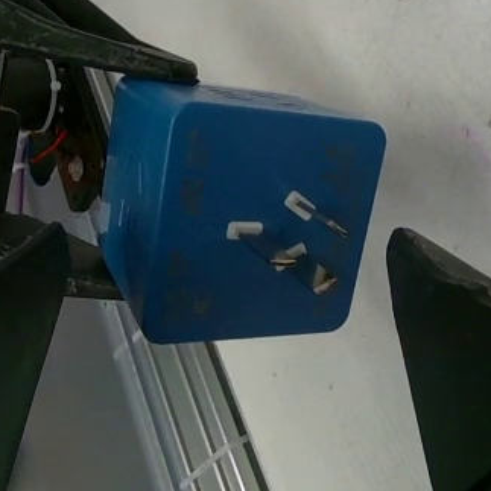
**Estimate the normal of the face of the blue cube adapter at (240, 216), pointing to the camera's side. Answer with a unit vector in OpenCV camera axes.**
[0.36, 0.33, -0.87]

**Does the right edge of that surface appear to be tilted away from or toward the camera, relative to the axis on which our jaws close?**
away from the camera

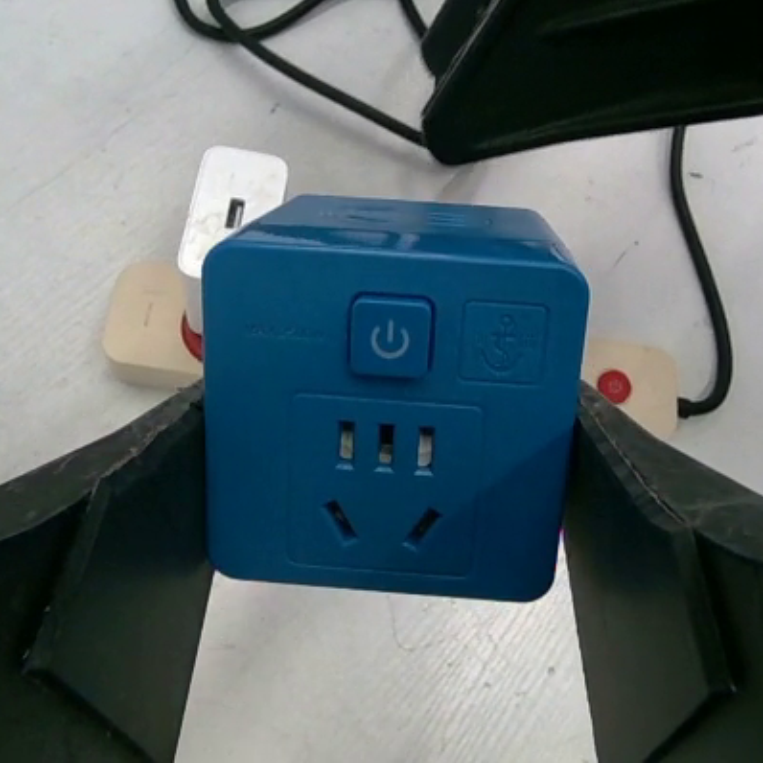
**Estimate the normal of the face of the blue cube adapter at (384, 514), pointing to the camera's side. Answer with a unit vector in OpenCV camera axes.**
[-0.11, 0.34, -0.93]

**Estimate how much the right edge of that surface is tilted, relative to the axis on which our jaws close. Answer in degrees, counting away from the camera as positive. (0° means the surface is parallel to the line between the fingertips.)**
-3

